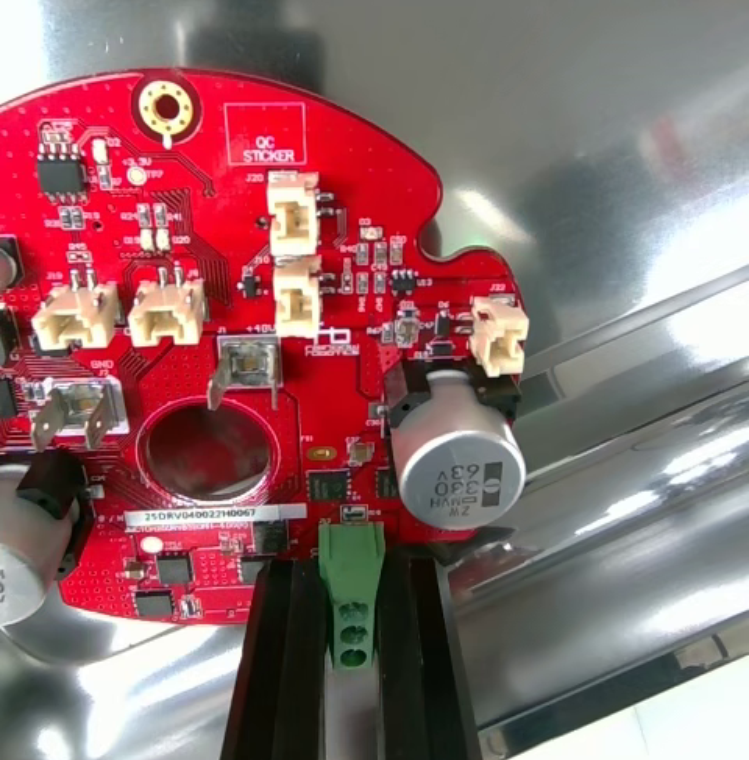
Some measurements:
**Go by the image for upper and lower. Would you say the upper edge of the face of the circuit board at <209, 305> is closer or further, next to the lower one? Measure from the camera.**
Closer

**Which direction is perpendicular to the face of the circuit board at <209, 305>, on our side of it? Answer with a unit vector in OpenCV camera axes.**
[0.11, 0.52, -0.85]

